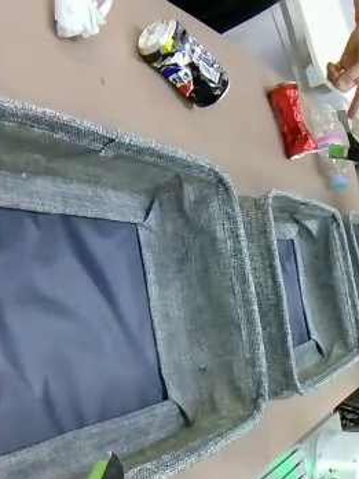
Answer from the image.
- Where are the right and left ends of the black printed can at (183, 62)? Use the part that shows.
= (220, 98) and (146, 28)
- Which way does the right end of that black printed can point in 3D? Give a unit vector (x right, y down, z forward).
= (0.64, 0.41, 0.65)
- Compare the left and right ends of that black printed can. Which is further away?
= The right end
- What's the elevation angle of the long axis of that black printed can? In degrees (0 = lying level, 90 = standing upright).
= 0°
